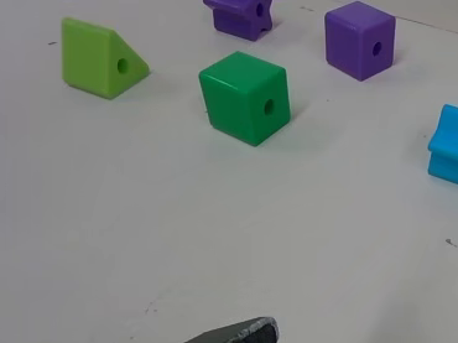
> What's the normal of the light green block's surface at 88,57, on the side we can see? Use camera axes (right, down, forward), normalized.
[-0.52, 0.41, -0.75]
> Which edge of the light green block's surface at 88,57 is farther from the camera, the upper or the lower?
Lower.
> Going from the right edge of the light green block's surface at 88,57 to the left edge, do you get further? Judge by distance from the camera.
Yep.
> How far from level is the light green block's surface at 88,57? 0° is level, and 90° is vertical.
80 deg.
